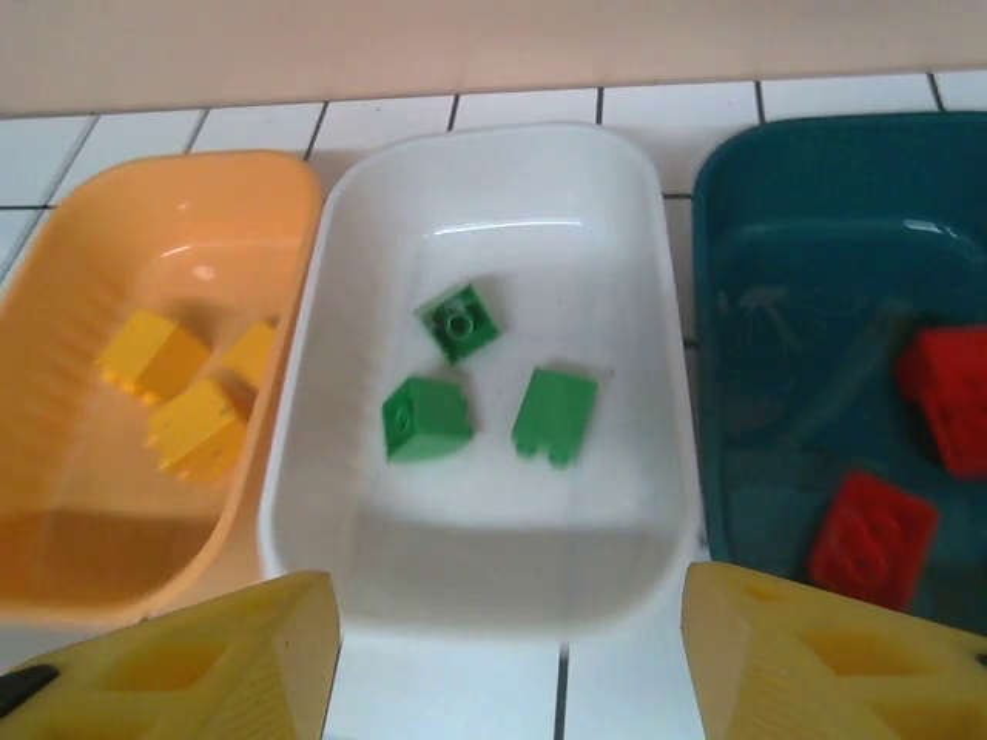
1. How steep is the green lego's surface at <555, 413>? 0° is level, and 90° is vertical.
1 degree.
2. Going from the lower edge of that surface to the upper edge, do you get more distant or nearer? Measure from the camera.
More distant.
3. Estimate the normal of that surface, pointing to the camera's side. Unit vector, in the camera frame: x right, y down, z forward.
[-0.15, -0.46, -0.87]
